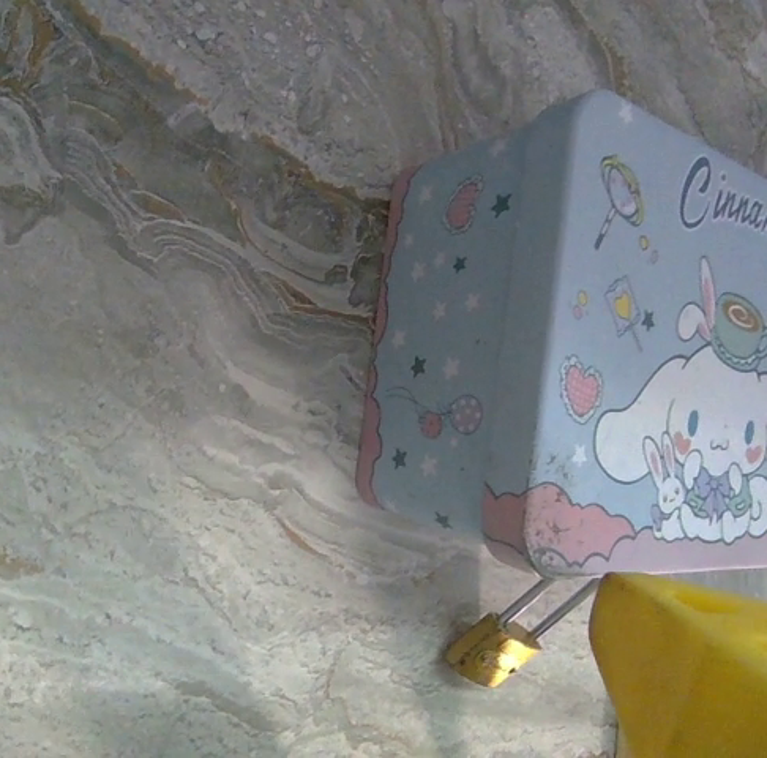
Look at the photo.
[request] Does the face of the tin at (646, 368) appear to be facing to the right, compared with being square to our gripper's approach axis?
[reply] yep
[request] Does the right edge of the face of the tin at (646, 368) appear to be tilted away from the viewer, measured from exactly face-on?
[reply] yep
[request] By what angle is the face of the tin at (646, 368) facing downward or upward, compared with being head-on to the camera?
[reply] 5° down
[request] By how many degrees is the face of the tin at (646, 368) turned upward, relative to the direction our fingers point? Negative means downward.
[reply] 22
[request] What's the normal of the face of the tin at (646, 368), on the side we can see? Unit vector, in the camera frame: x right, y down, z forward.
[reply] x=0.62, y=0.05, z=-0.78
